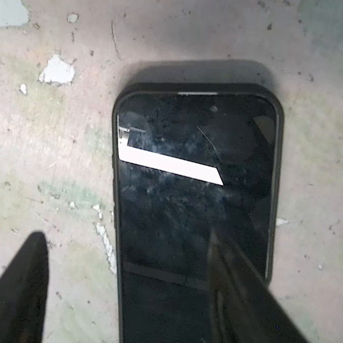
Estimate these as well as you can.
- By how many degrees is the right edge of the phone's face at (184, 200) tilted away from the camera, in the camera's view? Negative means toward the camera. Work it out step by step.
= Normal (right, down, forward): [0.02, 0.52, -0.86]
Result: 3
